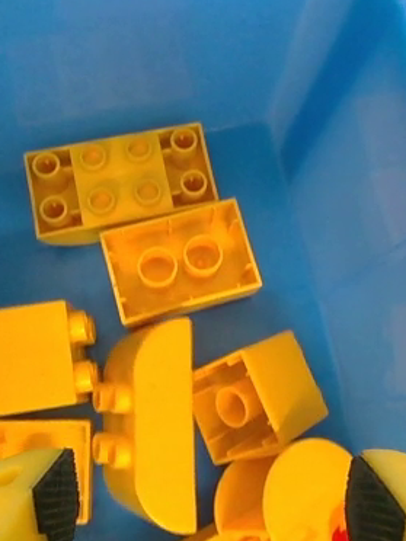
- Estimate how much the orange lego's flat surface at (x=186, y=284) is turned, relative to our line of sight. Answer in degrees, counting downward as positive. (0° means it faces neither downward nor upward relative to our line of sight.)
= -5
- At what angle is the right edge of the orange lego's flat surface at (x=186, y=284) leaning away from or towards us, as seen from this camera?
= 2 degrees away.
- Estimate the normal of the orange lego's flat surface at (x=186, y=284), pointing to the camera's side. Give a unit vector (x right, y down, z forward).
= (0.07, -0.11, -0.99)
